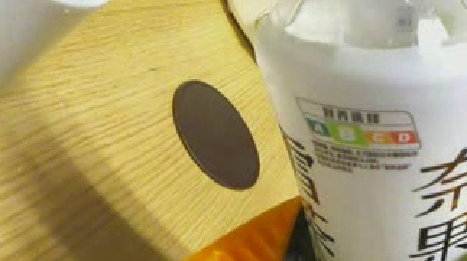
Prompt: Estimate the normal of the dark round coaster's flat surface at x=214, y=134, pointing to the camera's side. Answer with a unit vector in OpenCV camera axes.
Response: (0.76, -0.40, -0.51)

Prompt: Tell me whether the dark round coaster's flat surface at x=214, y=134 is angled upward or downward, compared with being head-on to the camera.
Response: Up.

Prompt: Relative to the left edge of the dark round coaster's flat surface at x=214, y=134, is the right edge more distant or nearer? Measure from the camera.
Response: More distant.

